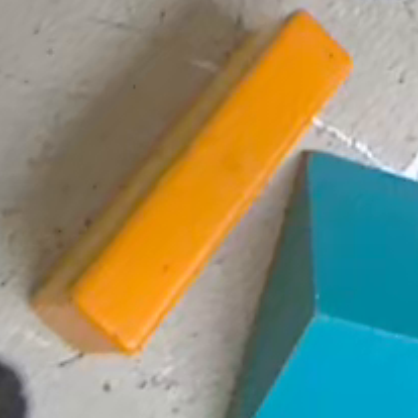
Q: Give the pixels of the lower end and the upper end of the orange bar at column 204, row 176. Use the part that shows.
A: column 67, row 342 and column 326, row 28
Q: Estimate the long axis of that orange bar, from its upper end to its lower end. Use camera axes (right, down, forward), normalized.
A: x=-0.63, y=0.74, z=-0.23
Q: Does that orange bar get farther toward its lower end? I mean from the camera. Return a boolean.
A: False
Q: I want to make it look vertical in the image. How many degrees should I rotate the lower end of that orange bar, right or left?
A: Turn it 40 degrees right
